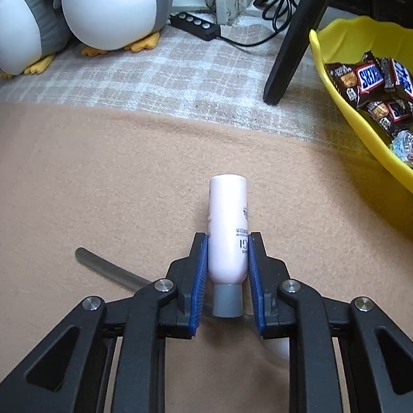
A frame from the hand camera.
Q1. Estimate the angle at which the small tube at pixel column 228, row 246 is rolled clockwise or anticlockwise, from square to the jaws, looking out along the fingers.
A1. clockwise by 1°

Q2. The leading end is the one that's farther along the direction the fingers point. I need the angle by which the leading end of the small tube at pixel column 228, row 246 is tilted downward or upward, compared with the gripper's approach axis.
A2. upward by 56°

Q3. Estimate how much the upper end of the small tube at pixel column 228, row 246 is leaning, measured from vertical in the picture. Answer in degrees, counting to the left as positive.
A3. -1

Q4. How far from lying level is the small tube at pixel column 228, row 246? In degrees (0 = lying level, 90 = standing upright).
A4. 6°

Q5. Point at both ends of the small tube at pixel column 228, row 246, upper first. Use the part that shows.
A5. column 229, row 174 and column 226, row 317

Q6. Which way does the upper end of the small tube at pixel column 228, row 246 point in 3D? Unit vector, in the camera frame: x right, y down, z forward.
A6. (0.04, -0.98, 0.21)

